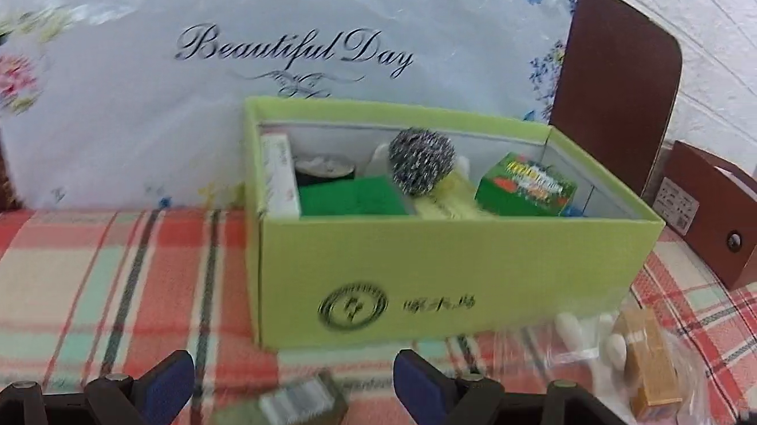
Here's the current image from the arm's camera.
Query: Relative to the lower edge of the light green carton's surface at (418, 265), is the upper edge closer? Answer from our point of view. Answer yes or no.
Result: Yes
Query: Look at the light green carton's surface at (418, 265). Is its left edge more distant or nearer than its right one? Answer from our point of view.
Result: Nearer
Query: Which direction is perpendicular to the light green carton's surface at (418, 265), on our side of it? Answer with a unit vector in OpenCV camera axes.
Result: x=0.27, y=0.56, z=-0.78
